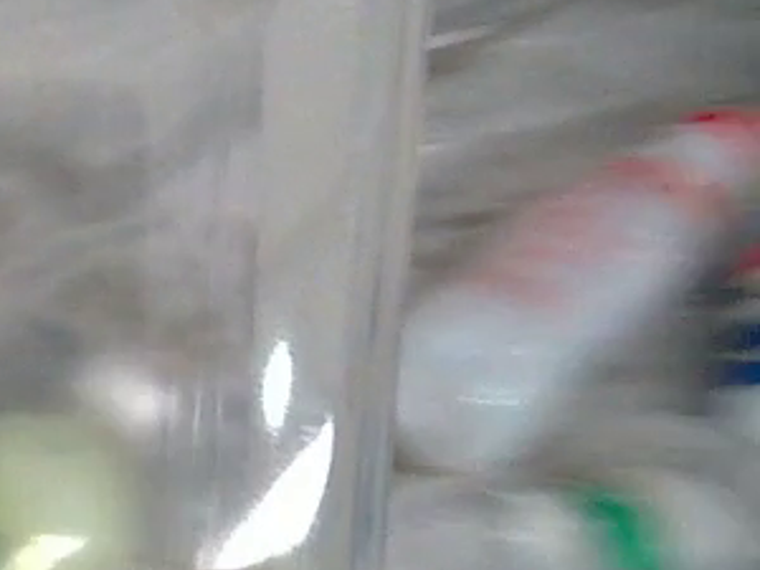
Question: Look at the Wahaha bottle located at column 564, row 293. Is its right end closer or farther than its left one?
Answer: farther

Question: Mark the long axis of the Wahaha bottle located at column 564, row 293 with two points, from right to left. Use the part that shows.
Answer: column 751, row 110 and column 404, row 450

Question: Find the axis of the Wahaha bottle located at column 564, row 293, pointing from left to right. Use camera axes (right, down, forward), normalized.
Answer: [0.55, -0.50, 0.67]

